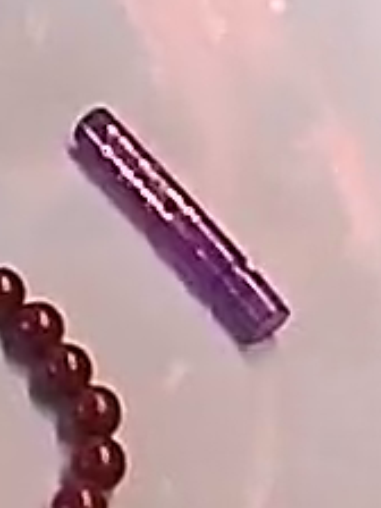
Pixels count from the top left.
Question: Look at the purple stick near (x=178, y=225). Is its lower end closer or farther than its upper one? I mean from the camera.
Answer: closer

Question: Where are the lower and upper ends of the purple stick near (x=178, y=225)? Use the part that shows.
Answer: (x=271, y=335) and (x=80, y=118)

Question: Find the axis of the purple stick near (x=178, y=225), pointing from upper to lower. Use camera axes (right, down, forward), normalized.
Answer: [0.65, 0.71, -0.28]

